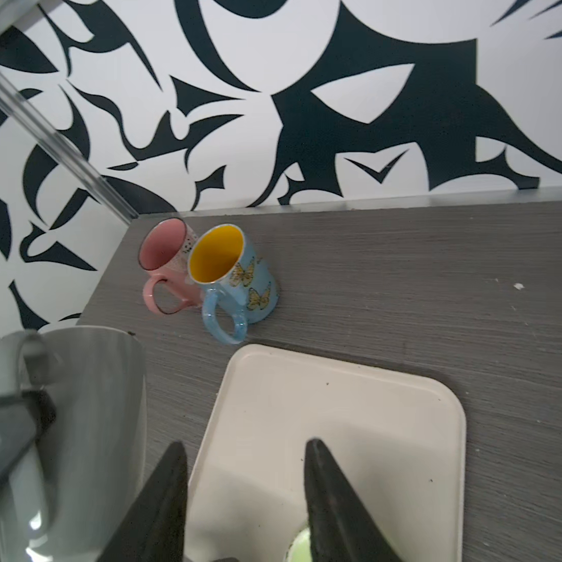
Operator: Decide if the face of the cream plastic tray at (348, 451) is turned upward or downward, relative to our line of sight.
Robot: upward
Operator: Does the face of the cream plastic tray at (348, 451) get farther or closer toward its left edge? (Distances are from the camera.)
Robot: farther
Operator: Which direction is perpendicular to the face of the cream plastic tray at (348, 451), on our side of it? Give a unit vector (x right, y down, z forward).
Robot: x=-0.39, y=-0.50, z=-0.78
